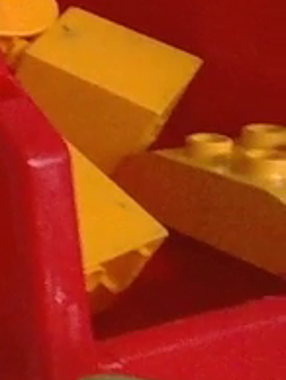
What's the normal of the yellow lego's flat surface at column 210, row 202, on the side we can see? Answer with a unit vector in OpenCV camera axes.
[-0.76, 0.19, -0.62]
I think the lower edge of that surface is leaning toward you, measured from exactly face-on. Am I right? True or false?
False.
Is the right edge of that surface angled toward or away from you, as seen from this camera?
Toward.
